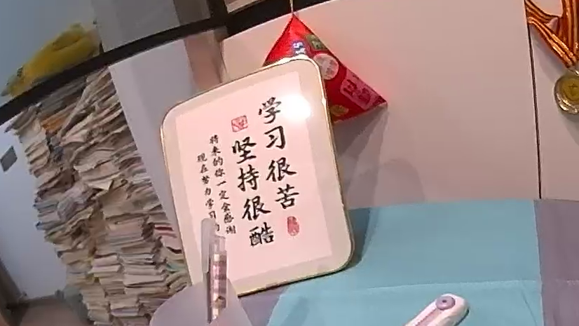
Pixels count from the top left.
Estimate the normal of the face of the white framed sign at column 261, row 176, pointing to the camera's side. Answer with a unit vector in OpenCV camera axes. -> (-0.30, -0.13, -0.95)
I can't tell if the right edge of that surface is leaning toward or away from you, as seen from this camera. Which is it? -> Toward me.
